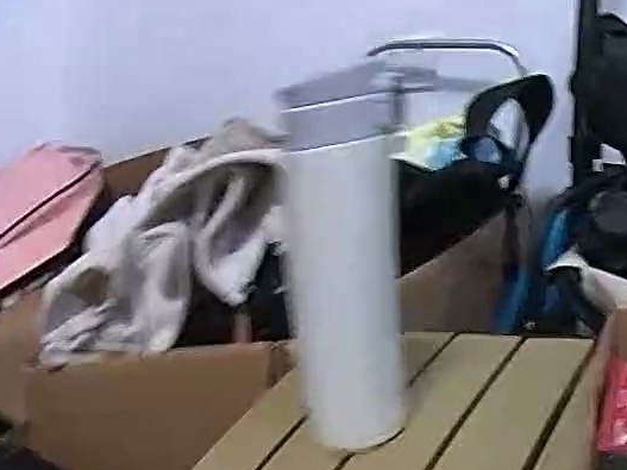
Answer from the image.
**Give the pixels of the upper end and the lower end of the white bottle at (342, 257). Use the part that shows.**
(344, 67) and (361, 449)

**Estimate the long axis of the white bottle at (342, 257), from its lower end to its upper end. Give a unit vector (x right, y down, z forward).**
x=-0.13, y=-0.96, z=-0.24

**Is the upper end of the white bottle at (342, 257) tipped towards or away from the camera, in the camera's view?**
towards

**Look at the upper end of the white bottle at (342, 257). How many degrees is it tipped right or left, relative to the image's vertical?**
3 degrees left

